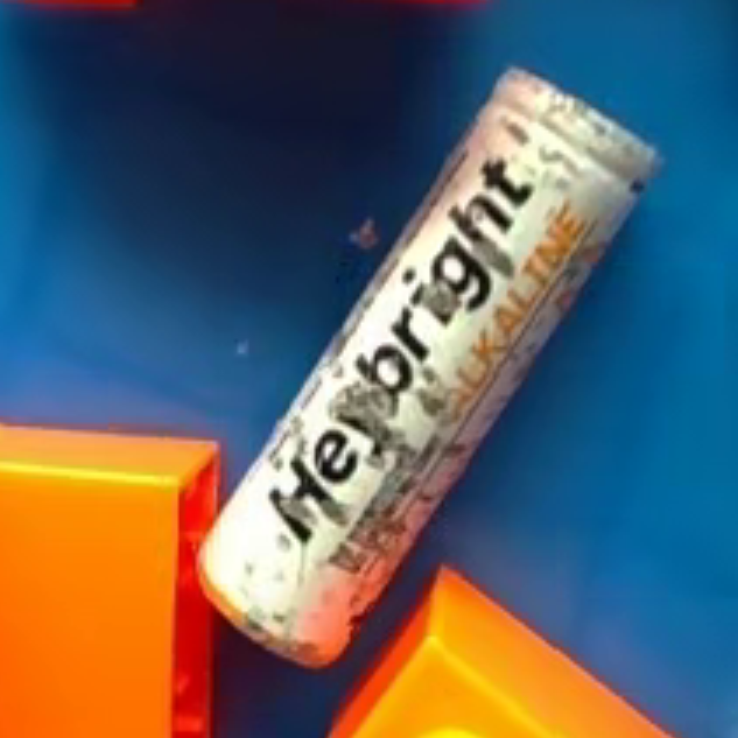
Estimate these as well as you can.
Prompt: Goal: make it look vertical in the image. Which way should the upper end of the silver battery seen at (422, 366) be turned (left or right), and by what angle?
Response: Turn it 32 degrees left

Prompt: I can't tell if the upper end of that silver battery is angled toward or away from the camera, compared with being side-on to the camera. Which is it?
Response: Toward the camera

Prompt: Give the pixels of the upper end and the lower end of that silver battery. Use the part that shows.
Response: (584, 104) and (252, 637)

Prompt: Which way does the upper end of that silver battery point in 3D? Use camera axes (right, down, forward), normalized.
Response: [0.53, -0.83, -0.16]

